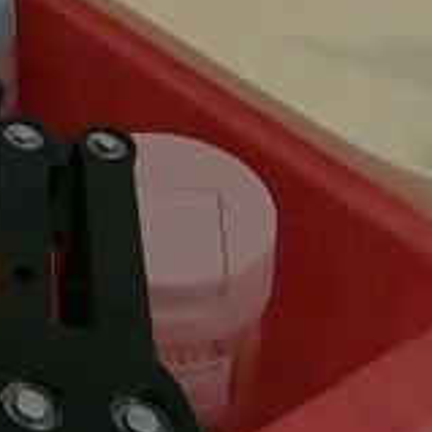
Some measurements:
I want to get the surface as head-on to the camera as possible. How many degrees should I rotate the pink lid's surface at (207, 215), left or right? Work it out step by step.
Normal (right, down, forward): [0.00, -0.73, -0.69]
Result: 0°.

